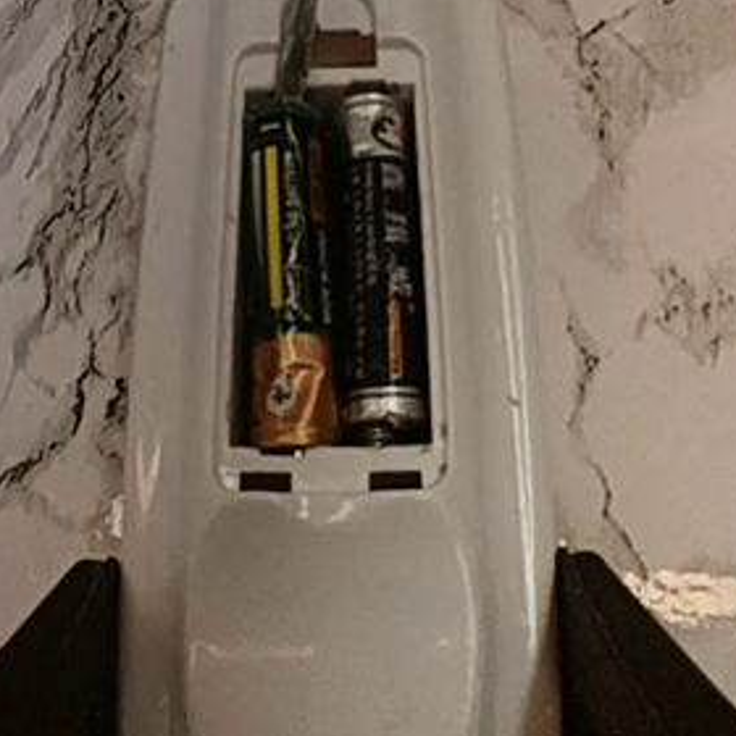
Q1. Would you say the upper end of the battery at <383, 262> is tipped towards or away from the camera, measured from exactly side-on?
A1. away from the camera

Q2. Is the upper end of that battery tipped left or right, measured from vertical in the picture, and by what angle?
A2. left by 2 degrees

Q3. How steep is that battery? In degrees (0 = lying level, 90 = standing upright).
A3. 4 degrees

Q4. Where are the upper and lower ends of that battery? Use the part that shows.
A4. <376, 81> and <389, 443>

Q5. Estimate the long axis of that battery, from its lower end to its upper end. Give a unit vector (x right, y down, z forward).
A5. (-0.02, -0.97, 0.25)

